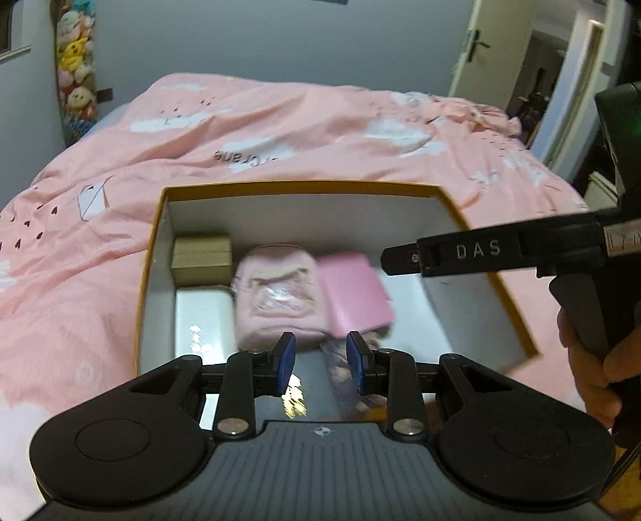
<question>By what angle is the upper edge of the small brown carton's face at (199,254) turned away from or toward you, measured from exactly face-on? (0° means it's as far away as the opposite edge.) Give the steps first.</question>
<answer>Normal (right, down, forward): x=0.21, y=-0.61, z=-0.76
Result: away by 39 degrees</answer>
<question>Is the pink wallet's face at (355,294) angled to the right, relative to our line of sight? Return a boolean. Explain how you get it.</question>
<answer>Normal (right, down, forward): x=0.15, y=-0.61, z=-0.78
Result: true</answer>
